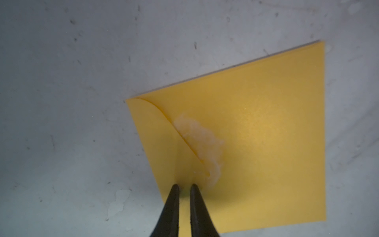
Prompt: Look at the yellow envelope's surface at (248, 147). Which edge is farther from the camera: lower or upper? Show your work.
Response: Normal (right, down, forward): (-0.06, 0.27, -0.96)
Result: the lower edge

